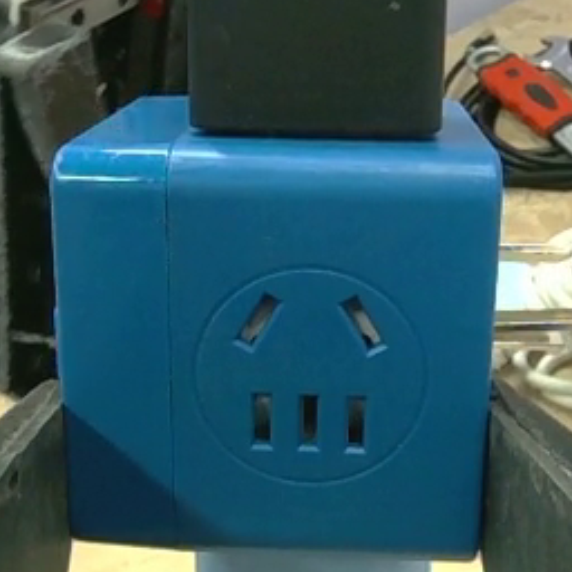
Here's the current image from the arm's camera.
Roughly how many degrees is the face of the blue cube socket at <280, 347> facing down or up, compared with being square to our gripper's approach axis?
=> up by 36 deg
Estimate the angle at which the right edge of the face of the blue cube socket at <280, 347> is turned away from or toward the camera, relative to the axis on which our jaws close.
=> toward the camera by 1 deg
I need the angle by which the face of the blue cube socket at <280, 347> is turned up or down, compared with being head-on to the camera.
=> down by 19 deg
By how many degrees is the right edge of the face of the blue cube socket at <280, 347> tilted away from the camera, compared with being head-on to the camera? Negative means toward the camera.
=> -1
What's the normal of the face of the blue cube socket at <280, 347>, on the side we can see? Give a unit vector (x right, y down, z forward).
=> [-0.02, 0.26, -0.97]
